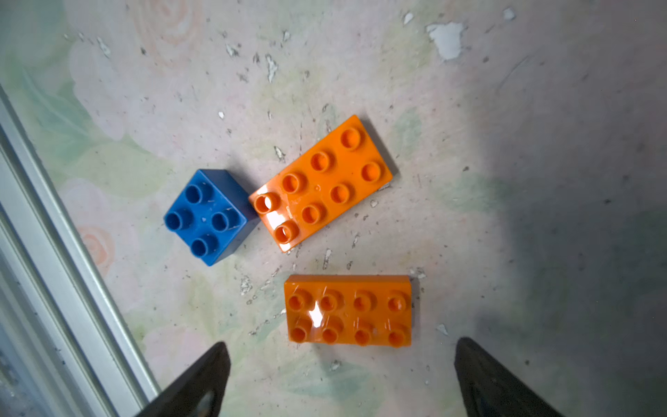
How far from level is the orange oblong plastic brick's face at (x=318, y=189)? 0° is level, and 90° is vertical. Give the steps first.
Normal (right, down, forward): x=-0.14, y=0.15, z=-0.98
Up: x=-0.15, y=0.14, z=-0.98
Result: 1°

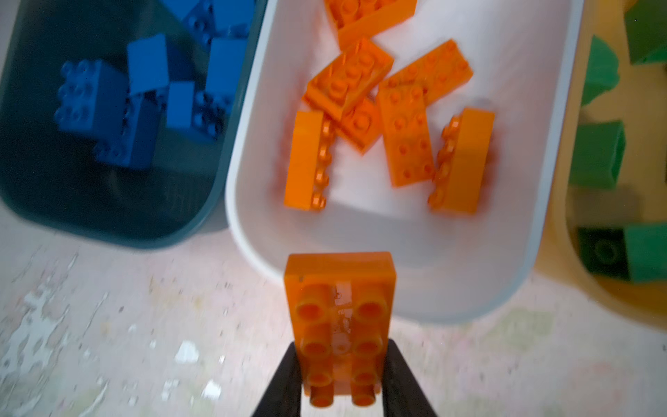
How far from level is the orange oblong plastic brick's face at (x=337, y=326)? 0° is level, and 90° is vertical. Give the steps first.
Normal (right, down, forward): x=-0.01, y=0.41, z=-0.91
Up: x=-0.12, y=-0.07, z=-0.99
Result: 28°

